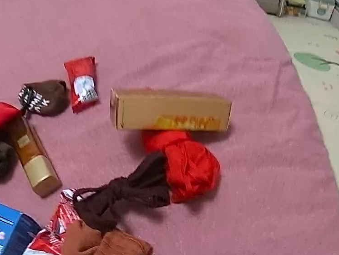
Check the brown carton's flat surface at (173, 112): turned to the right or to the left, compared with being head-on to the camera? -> Right
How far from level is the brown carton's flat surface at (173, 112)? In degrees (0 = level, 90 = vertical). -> 59 deg
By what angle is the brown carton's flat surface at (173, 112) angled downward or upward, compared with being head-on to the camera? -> 13 deg down
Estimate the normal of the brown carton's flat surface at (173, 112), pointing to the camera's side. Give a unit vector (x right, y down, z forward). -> [0.32, 0.27, -0.91]
